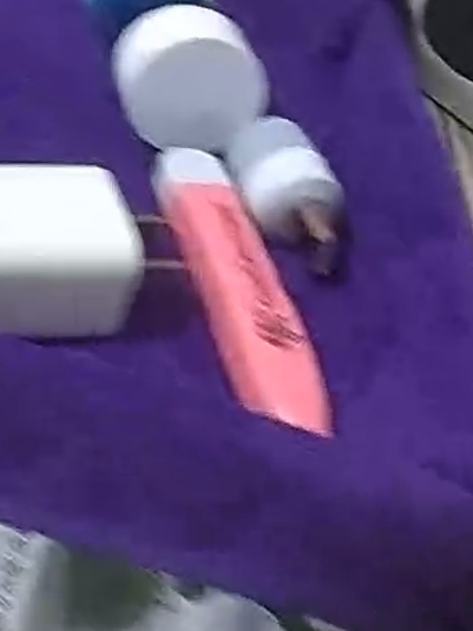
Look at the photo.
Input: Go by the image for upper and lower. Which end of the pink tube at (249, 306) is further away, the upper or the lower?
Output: The upper end.
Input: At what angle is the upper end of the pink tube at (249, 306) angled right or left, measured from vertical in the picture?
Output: Left by 24 degrees.
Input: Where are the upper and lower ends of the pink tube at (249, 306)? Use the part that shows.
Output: (182, 170) and (305, 447)
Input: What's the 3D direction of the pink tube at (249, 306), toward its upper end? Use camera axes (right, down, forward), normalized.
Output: x=-0.34, y=-0.77, z=0.54
